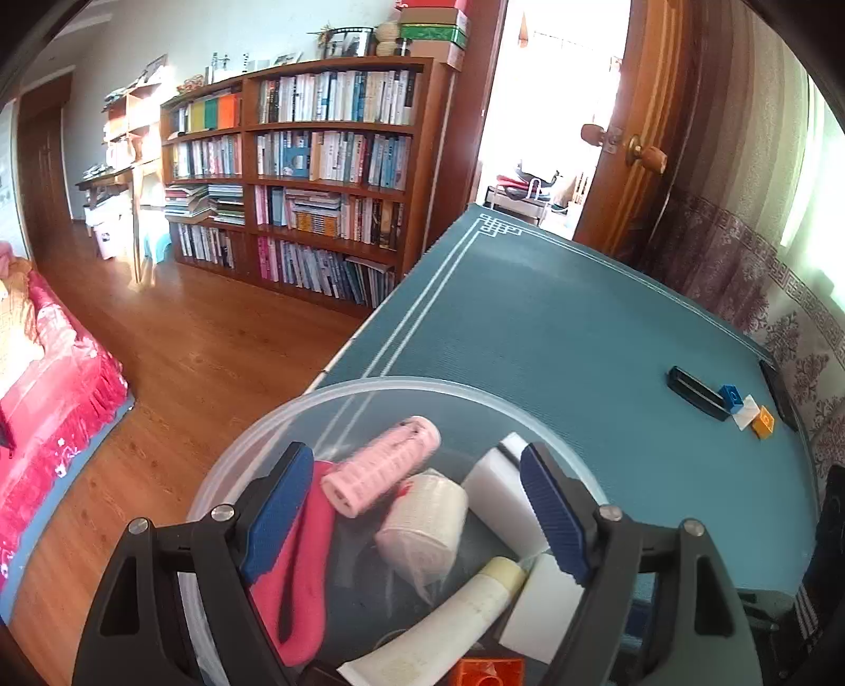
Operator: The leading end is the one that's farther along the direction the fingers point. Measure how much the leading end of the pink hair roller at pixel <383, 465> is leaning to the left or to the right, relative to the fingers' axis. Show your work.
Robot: Ends: right <433, 424>; left <331, 504>
Axis, left to right (right, down, forward): (0.62, -0.33, 0.71)
Fingers: (-0.03, -0.21, 0.98)
Result: to the right by 40°
